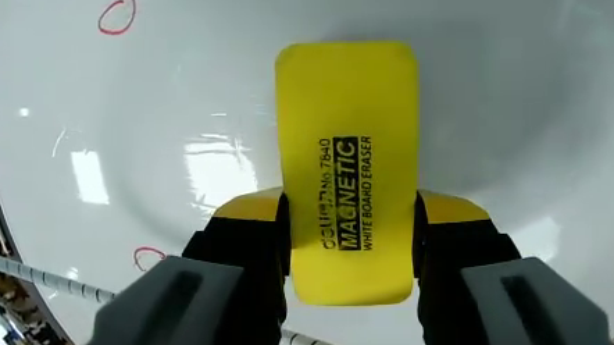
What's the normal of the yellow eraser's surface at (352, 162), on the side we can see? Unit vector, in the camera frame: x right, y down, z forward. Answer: [-0.13, 0.20, -0.97]
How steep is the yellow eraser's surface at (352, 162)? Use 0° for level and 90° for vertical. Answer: 6 degrees
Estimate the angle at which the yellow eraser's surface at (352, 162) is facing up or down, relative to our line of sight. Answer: down by 10 degrees
